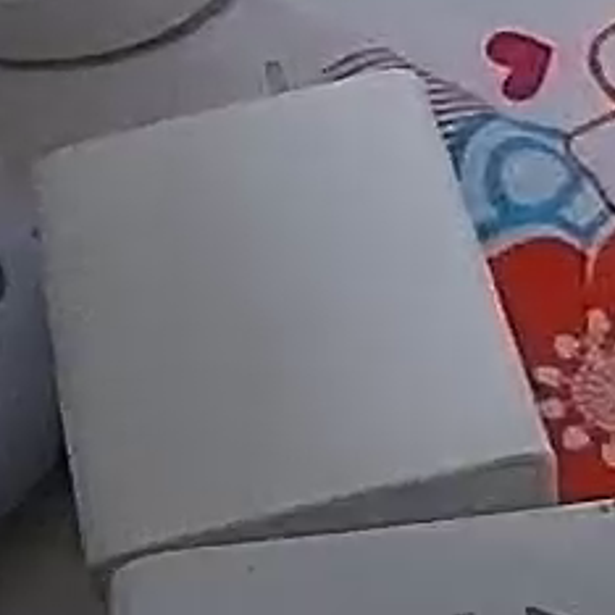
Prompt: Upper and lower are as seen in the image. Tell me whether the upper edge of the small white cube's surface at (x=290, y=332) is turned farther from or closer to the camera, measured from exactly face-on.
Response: Farther

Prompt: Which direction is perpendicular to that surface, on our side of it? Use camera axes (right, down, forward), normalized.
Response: x=-0.14, y=-0.60, z=-0.79

